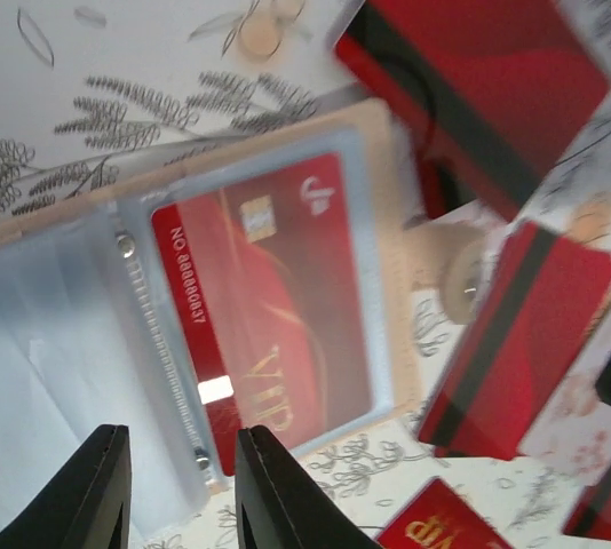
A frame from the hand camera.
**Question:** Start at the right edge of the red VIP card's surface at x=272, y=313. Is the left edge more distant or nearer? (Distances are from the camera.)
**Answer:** nearer

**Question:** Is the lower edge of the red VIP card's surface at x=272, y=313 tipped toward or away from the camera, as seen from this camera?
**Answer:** away

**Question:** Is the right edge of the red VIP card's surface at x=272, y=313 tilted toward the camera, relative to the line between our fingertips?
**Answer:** no

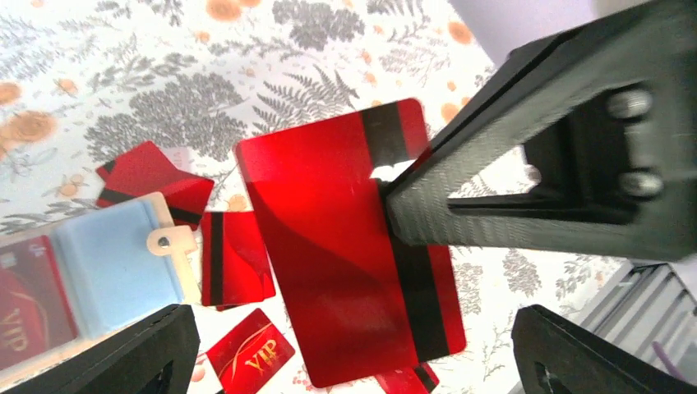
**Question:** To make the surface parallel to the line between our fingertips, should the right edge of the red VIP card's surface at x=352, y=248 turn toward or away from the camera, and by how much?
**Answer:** turn it toward the camera by 5 degrees

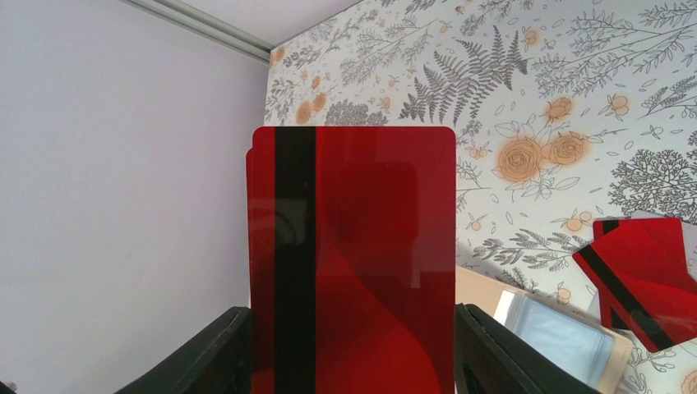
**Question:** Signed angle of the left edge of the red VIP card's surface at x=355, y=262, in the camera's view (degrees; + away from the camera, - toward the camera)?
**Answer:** -1

